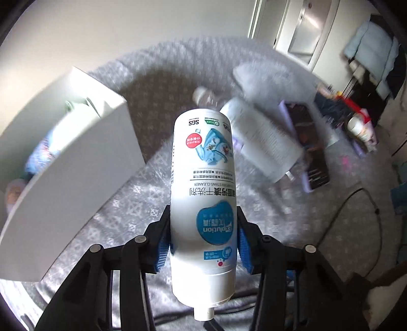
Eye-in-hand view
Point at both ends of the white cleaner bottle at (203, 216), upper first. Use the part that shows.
(203, 109) and (203, 320)

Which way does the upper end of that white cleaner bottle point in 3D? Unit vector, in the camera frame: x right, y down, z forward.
(0.00, -0.96, 0.28)

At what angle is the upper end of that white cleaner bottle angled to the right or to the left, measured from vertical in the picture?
0°

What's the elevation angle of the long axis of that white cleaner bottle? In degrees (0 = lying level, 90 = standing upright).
12°

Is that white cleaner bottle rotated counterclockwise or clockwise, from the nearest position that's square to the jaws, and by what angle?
0°

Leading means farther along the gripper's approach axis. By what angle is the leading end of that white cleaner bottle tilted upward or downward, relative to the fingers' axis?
60° up

